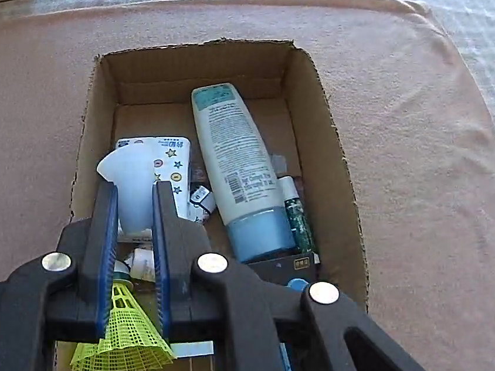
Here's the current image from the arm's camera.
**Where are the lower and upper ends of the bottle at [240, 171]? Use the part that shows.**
[266, 258] and [210, 83]

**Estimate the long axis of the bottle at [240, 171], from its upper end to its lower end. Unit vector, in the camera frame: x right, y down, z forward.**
x=0.30, y=0.91, z=-0.30

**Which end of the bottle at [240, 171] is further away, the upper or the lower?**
the upper end

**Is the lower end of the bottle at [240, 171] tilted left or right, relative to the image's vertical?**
right

